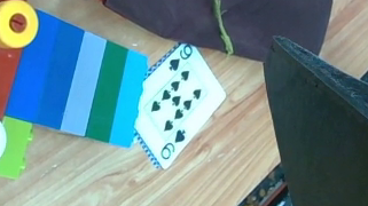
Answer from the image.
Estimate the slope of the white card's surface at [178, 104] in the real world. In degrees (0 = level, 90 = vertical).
1 degree.

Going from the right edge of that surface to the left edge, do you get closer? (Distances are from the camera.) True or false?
True.

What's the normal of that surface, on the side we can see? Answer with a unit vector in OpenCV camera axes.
x=0.64, y=-0.01, z=-0.77

